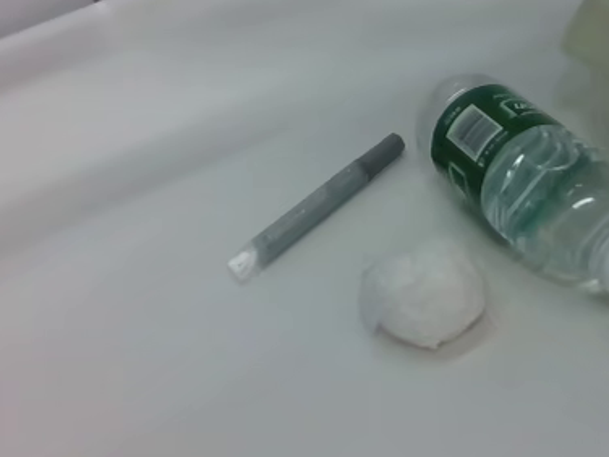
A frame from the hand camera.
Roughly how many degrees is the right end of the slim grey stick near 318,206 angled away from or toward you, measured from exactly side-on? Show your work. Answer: Ends: right 401,139; left 233,275
Axis, left to right (right, down, forward): x=0.71, y=-0.58, z=0.40
Result: away from me by 25 degrees
